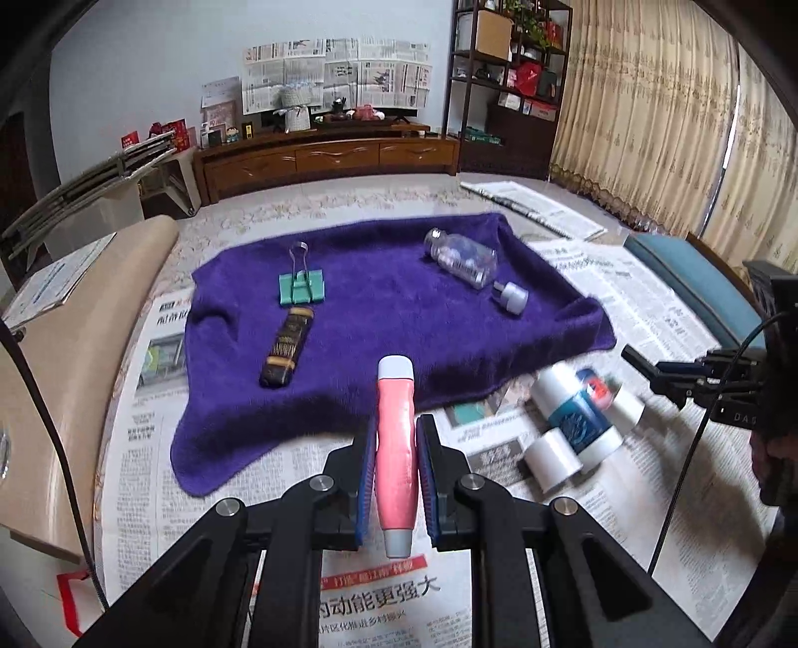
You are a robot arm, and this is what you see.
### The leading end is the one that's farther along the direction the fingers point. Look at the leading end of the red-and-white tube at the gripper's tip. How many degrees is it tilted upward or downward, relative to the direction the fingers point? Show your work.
Ends: upper (x=395, y=355); lower (x=397, y=558)
Axis, lower to upper (right, down, forward): [-0.02, -0.76, 0.65]
Fingers: [-0.02, -0.19, 0.98]
Result: 39 deg up.

